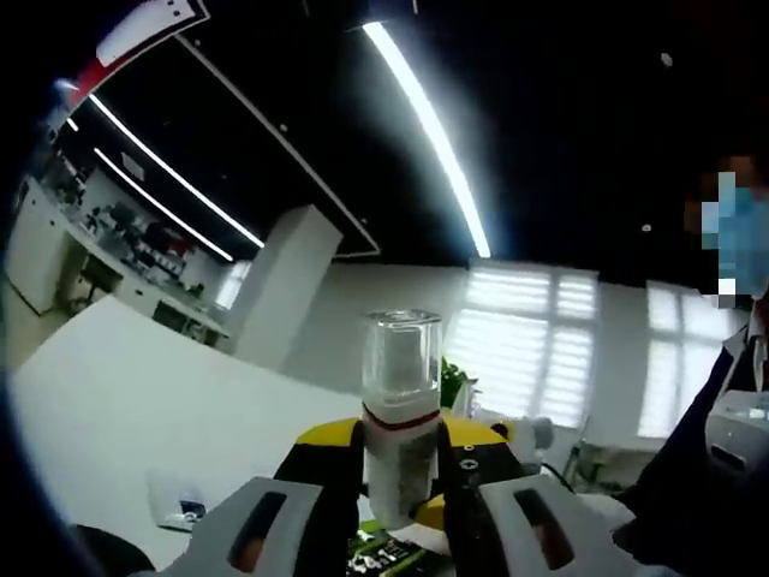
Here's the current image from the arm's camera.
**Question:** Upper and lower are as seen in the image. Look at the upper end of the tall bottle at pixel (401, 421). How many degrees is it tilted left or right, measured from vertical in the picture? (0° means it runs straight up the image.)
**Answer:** 3 degrees right

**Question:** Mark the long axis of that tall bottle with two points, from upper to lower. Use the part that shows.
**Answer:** (407, 310) and (394, 529)

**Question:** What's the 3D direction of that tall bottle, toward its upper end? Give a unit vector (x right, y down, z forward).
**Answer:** x=0.04, y=-1.00, z=0.06

